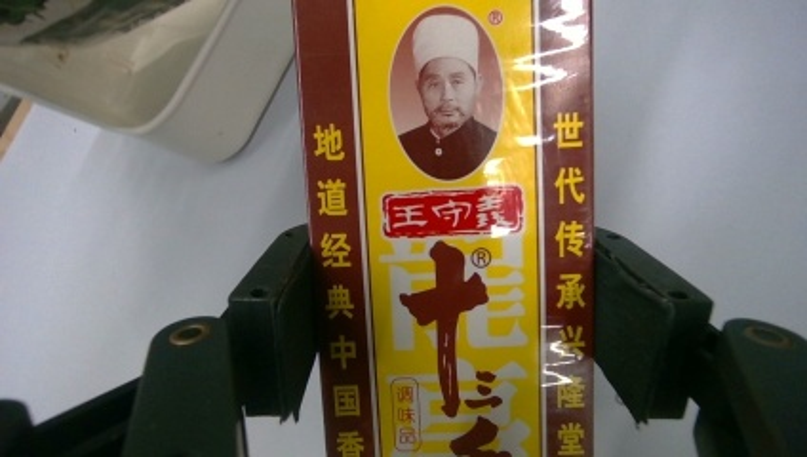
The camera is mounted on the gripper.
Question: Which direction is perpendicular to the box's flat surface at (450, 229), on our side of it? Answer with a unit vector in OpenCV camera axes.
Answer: x=-0.02, y=0.11, z=-0.99

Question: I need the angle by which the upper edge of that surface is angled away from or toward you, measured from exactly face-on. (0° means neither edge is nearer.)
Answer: Toward by 6°.

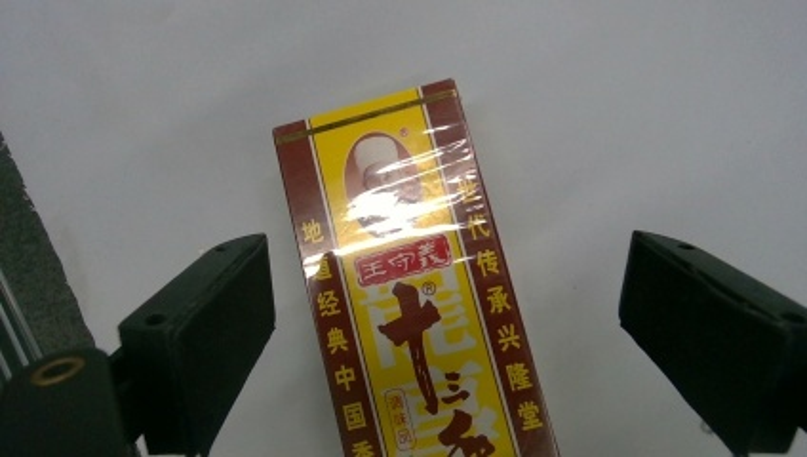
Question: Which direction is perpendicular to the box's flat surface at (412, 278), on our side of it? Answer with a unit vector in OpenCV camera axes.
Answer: x=-0.07, y=-0.11, z=-0.99

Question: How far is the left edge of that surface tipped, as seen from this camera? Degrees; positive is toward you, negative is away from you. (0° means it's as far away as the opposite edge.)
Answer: -3

